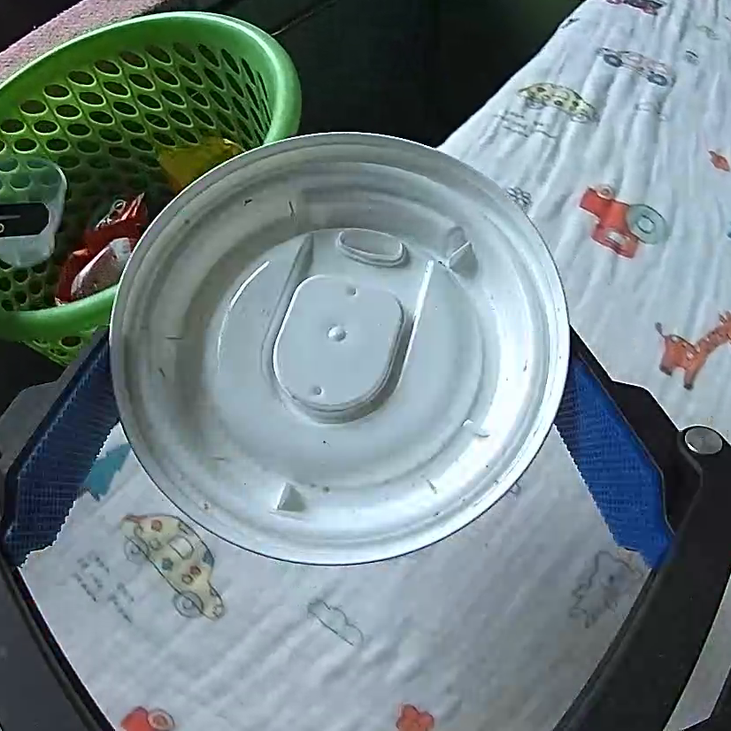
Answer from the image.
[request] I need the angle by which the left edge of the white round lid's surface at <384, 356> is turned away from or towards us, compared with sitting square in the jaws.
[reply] 6 deg away from us
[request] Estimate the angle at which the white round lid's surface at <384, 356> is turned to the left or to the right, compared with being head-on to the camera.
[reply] 1 deg to the left
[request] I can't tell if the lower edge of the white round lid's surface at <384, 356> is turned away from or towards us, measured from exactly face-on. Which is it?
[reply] towards us
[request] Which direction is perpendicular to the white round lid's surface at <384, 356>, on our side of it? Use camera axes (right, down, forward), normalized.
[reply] [-0.04, -0.26, -0.97]
